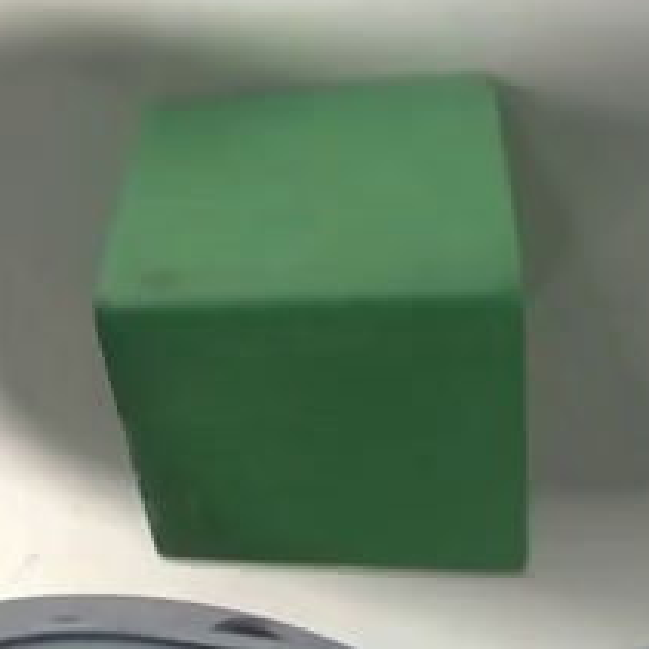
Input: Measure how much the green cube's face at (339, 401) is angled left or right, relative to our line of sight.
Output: 2 degrees right
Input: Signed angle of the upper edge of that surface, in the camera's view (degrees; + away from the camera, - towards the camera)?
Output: -37
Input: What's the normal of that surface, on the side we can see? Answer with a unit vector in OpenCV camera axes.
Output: (0.02, 0.55, -0.84)
